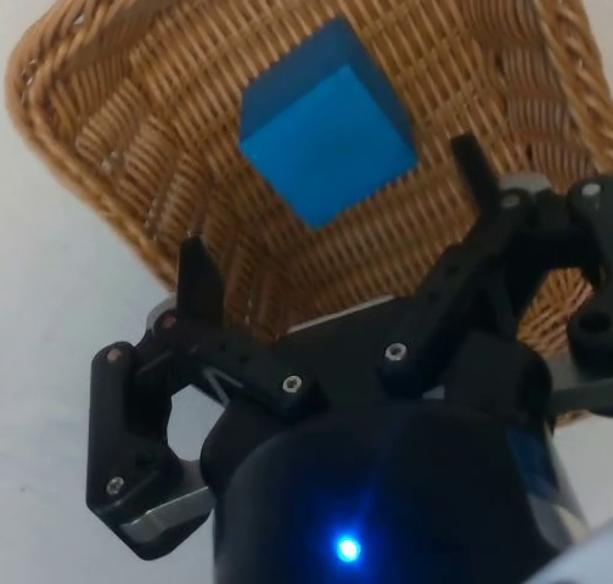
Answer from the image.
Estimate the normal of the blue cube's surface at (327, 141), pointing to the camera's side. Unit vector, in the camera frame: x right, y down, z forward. (-0.02, 0.68, -0.74)
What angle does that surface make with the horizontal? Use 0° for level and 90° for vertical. 3 deg
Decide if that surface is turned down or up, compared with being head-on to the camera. down
